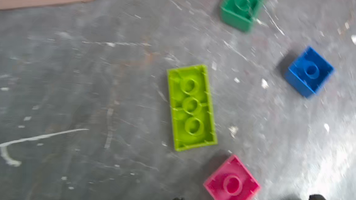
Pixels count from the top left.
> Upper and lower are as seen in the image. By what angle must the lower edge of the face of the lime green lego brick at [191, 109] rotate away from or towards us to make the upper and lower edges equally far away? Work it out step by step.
Normal (right, down, forward): [-0.20, -0.22, -0.95]
Result: Turn it 10° away from us
